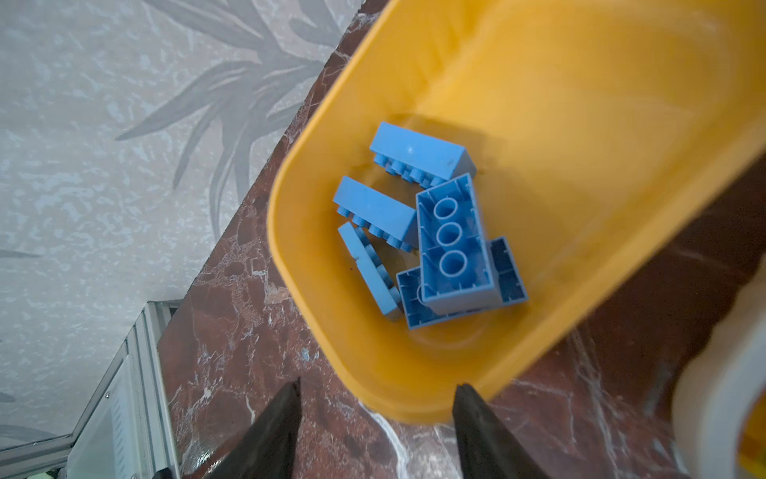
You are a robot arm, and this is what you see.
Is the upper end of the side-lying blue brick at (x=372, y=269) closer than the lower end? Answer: Nope.
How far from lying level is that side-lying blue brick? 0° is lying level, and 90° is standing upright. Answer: 1 degree.
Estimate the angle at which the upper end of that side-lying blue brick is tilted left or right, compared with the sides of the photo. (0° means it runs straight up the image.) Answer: Left by 28 degrees.
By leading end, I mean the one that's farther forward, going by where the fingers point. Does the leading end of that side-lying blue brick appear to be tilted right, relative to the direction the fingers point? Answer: Nope.
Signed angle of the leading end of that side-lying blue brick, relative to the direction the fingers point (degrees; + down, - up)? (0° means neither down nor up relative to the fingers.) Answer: -31
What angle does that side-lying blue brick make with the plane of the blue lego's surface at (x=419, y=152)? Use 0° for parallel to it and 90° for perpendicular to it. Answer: 3 degrees.
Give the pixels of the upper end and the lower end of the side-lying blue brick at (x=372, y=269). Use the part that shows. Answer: (x=347, y=222) and (x=398, y=317)
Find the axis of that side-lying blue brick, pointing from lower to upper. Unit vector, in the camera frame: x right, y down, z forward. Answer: x=-0.48, y=-0.75, z=0.46
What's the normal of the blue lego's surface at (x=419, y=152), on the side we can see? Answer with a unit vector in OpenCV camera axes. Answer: x=-0.52, y=-0.23, z=-0.82
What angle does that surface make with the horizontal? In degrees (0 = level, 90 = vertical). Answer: 2 degrees.
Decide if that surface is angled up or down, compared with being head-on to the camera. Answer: Up.
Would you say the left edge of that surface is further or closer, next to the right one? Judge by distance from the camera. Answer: Further.
